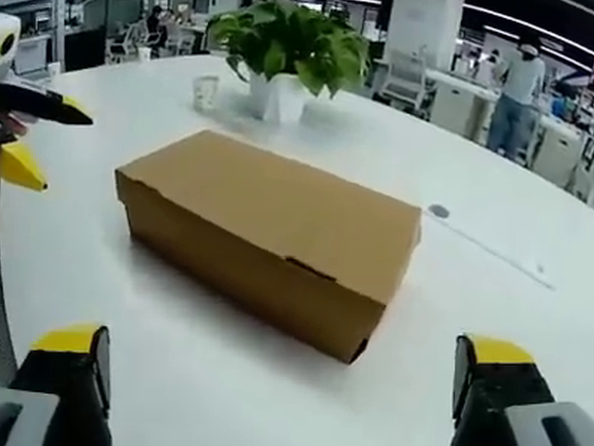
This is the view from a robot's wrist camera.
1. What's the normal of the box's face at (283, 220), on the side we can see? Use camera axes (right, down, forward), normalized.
[0.14, -0.80, -0.59]
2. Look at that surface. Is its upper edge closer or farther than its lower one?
farther
